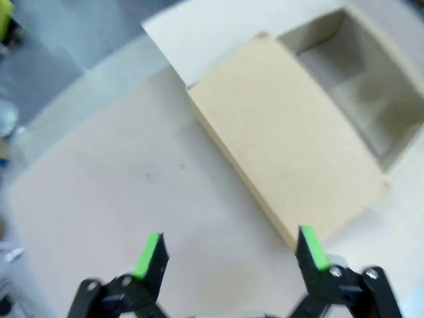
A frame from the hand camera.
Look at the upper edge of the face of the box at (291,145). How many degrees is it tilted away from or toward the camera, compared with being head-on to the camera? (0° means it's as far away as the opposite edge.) 5° away
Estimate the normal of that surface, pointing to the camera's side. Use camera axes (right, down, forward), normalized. x=-0.35, y=-0.04, z=-0.94
